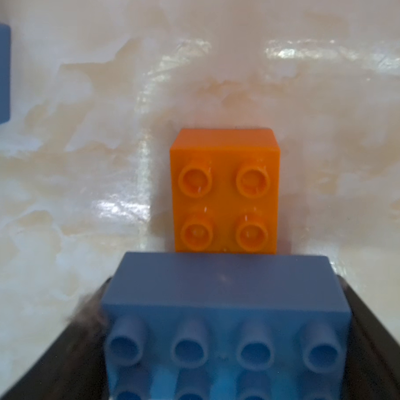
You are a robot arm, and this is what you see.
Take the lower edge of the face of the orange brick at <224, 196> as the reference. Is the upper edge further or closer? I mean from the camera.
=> closer
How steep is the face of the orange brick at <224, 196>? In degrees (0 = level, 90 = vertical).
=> 1°
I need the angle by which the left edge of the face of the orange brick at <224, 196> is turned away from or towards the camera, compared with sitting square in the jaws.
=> 0°
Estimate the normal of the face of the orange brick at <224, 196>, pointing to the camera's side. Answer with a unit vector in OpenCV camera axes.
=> (-0.06, 0.45, -0.89)
